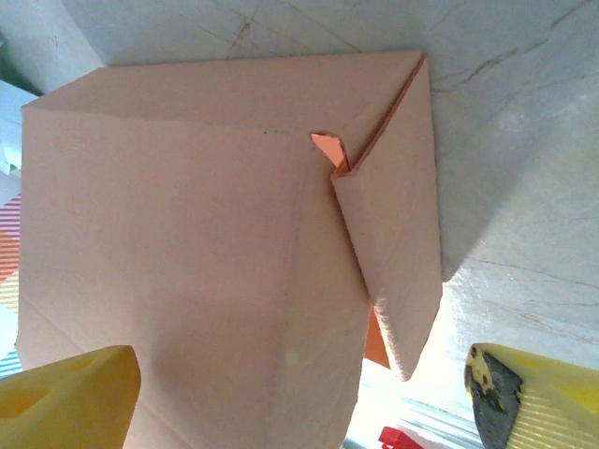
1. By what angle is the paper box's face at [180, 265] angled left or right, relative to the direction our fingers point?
left by 38°
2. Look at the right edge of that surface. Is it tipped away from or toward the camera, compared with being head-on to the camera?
toward
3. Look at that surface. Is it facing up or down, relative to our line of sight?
down
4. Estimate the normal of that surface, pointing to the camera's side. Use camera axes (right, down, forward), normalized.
(-0.59, 0.07, -0.80)
